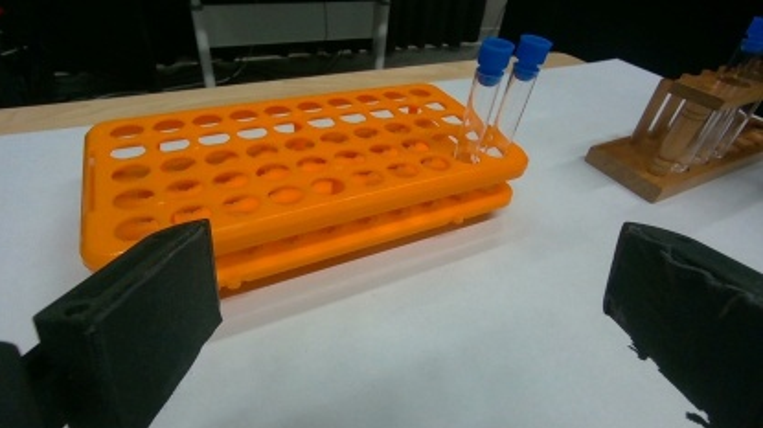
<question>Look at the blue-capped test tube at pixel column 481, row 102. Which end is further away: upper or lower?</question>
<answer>The lower end</answer>
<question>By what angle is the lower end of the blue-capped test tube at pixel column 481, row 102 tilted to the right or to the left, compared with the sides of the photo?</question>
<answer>16 deg to the left</answer>
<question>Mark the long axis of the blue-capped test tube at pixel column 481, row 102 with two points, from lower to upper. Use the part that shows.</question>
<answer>column 464, row 161 and column 499, row 38</answer>
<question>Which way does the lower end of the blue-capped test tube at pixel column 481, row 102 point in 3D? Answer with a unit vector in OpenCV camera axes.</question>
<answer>(-0.09, 0.73, 0.68)</answer>
